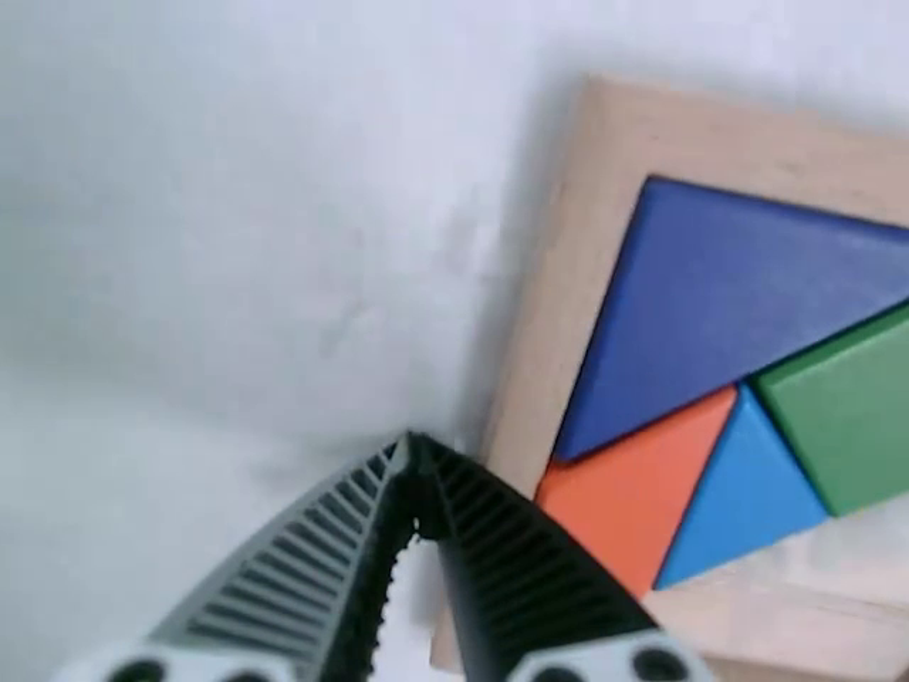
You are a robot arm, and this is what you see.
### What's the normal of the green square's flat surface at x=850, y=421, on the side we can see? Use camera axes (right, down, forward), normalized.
[-0.05, 0.52, -0.86]

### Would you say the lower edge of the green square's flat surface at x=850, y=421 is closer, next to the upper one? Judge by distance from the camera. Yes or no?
no

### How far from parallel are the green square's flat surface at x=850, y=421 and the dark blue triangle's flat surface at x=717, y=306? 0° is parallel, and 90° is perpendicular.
1 deg

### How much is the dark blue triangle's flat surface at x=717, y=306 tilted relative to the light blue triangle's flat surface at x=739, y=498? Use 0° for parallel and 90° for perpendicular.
1 deg

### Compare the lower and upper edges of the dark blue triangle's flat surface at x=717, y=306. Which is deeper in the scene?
the lower edge

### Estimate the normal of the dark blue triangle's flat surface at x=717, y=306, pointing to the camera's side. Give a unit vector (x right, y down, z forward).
[-0.03, 0.51, -0.86]

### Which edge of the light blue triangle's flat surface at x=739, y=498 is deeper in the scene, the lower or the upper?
the lower edge

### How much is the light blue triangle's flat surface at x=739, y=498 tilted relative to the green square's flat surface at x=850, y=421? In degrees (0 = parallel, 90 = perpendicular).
0 deg

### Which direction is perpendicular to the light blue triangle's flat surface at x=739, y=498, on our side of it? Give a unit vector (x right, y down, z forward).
[-0.05, 0.51, -0.86]

